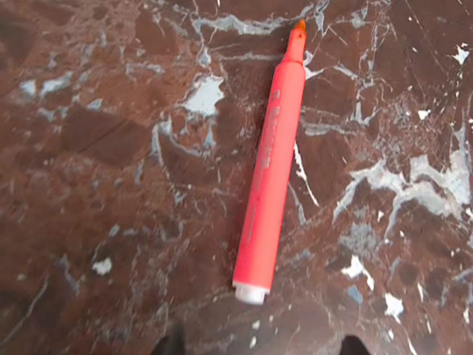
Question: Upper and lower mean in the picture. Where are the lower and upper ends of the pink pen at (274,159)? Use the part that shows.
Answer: (248,303) and (300,19)

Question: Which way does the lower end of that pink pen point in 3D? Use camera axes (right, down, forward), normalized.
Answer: [-0.21, 0.95, -0.23]

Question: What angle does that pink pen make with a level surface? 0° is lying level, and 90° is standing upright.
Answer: 0°

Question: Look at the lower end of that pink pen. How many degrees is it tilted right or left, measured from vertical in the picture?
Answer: 10° left

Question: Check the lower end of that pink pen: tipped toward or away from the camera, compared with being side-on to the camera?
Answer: toward the camera

